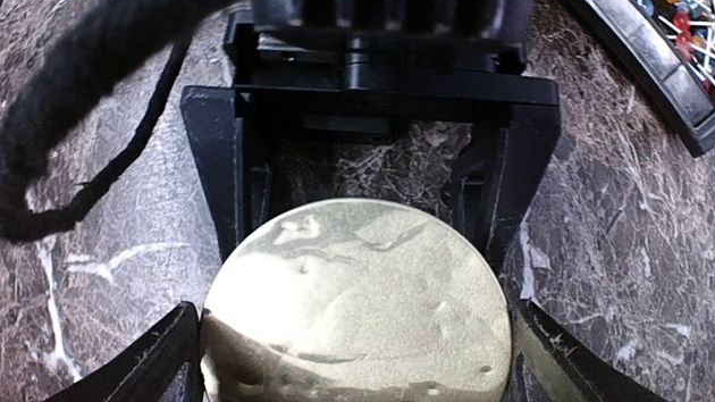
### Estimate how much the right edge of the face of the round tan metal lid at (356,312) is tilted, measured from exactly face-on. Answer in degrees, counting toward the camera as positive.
0

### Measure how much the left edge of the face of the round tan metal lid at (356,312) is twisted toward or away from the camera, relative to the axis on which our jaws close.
0 degrees.

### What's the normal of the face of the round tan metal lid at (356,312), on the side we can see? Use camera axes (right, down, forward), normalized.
(0.01, -0.23, -0.97)

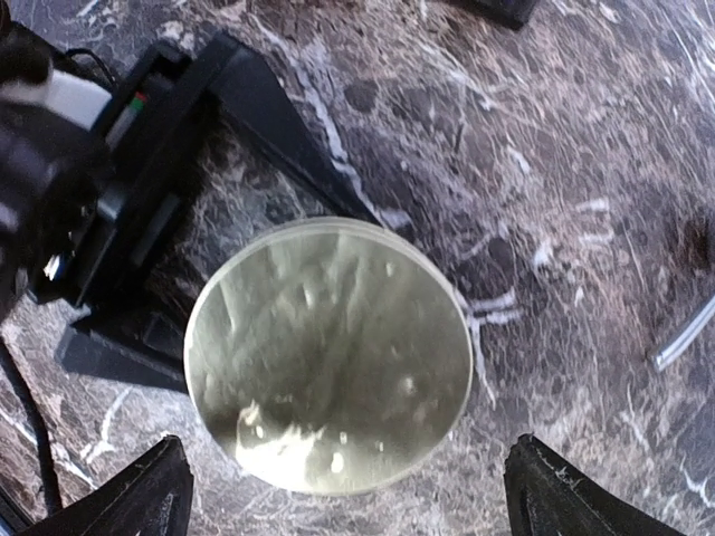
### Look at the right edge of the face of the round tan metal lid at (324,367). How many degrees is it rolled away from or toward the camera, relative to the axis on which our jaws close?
0 degrees.

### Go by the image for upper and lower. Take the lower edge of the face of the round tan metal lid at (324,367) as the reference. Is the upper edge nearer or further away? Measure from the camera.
Nearer.

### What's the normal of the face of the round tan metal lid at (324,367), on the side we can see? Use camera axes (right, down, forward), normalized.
(0.02, 0.09, -1.00)

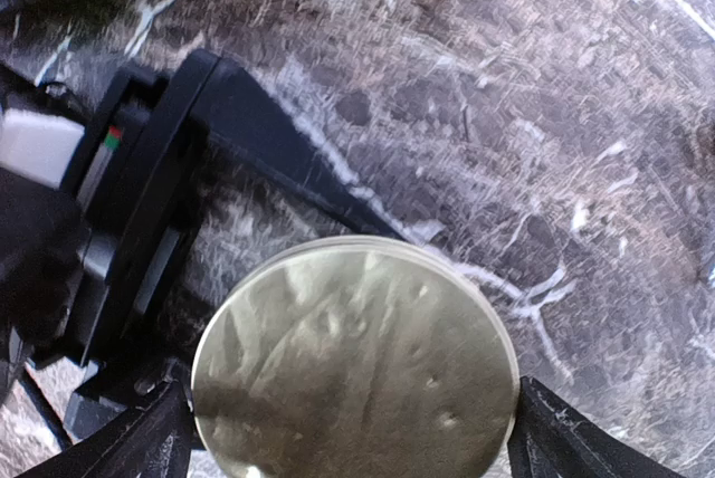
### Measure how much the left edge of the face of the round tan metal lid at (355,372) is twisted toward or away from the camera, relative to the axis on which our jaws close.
4 degrees away.

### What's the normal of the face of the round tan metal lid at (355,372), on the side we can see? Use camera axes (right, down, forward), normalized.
(-0.05, 0.03, -1.00)

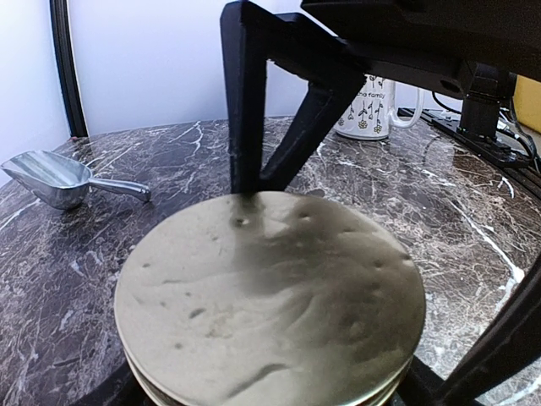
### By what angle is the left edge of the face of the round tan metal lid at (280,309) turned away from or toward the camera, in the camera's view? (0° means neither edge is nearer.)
2 degrees toward.

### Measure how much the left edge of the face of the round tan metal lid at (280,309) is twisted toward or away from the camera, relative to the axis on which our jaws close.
1 degree toward.

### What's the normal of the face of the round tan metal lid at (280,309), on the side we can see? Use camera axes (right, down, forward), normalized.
(0.01, -0.82, -0.57)

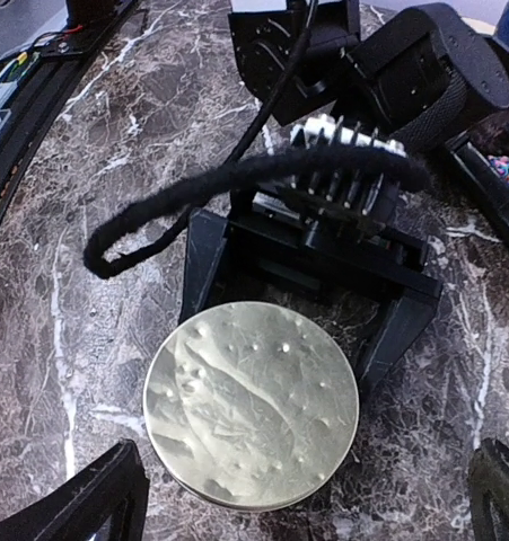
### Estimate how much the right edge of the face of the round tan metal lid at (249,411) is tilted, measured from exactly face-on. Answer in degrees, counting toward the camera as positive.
-2

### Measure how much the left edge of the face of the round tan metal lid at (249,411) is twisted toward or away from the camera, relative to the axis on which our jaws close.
10 degrees toward.

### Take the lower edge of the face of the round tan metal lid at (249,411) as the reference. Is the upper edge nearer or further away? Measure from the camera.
Further away.

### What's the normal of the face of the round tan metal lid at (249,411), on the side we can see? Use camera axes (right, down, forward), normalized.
(0.05, -0.58, -0.82)

